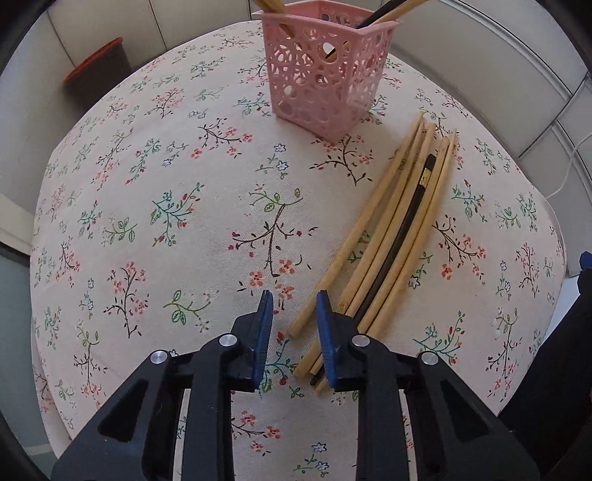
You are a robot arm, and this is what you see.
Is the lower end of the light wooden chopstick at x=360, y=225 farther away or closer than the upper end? closer
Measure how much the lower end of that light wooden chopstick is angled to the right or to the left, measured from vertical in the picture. 31° left
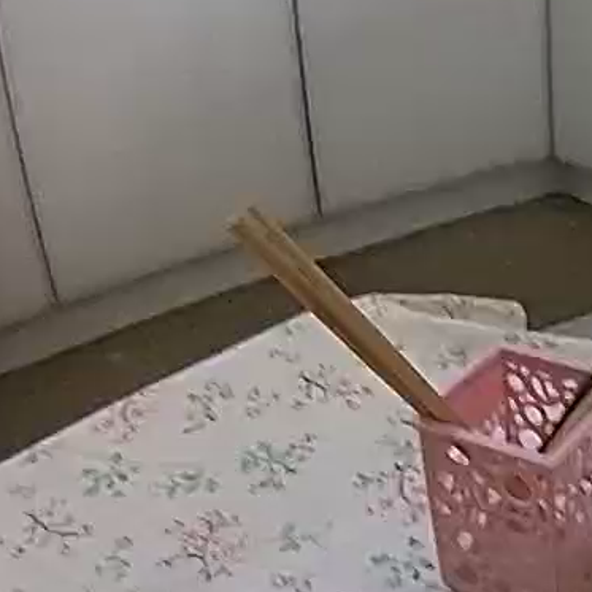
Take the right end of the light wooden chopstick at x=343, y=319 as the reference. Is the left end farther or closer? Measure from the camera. closer
